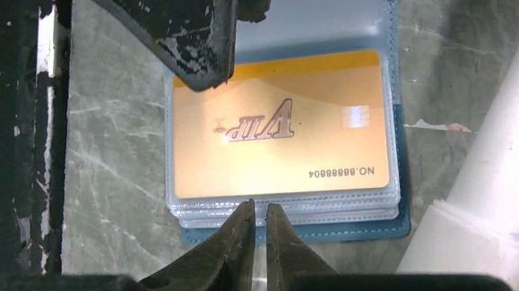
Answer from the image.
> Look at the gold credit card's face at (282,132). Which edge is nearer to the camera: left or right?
the right edge
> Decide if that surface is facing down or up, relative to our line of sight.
up
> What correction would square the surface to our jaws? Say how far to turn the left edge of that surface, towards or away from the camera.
turn it towards the camera by 10 degrees
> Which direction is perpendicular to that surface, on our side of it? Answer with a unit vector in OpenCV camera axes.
[-0.21, -0.13, -0.97]
